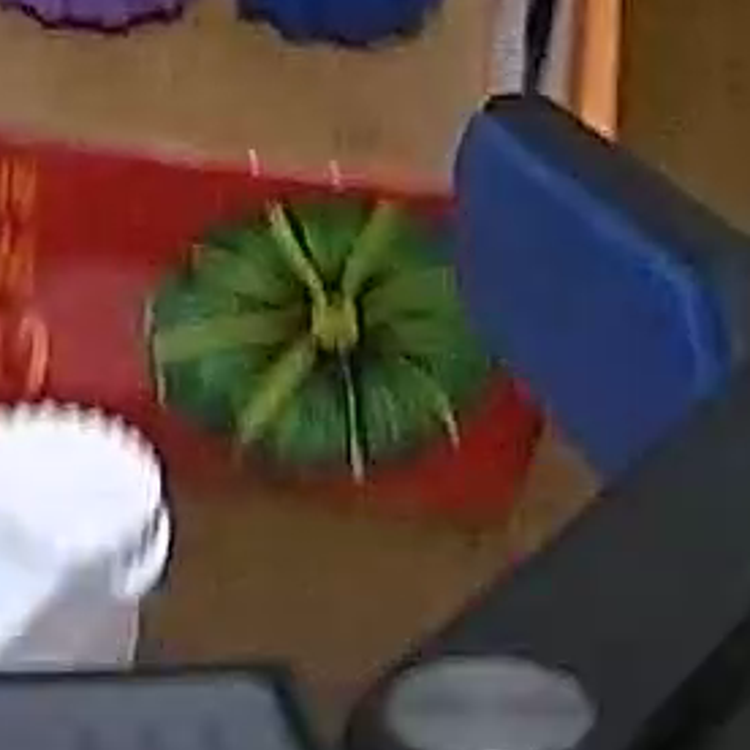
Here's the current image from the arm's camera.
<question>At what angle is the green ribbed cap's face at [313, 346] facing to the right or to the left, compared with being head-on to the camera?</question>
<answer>To the left by 9 deg.</answer>
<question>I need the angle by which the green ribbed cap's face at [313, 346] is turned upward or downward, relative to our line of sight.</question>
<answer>Downward by 39 deg.</answer>
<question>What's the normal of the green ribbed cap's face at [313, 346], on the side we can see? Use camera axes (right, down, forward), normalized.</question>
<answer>[-0.09, 0.64, -0.77]</answer>
